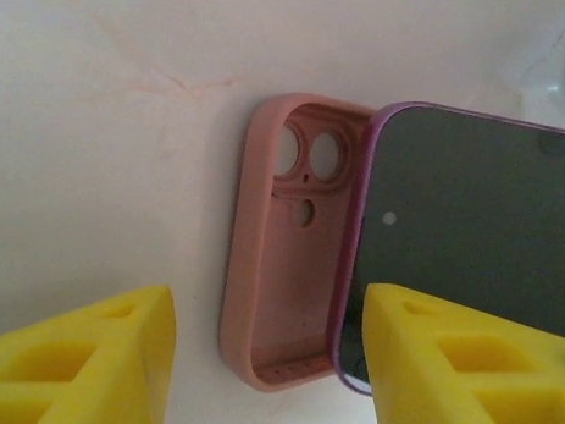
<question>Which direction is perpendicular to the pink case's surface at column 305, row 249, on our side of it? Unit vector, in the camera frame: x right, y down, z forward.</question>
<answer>[0.67, 0.14, -0.73]</answer>
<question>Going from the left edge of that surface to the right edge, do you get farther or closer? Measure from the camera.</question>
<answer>Farther</answer>
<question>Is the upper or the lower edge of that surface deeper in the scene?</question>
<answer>Lower</answer>
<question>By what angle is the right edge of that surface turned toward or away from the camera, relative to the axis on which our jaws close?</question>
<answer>Away by 40 deg</answer>
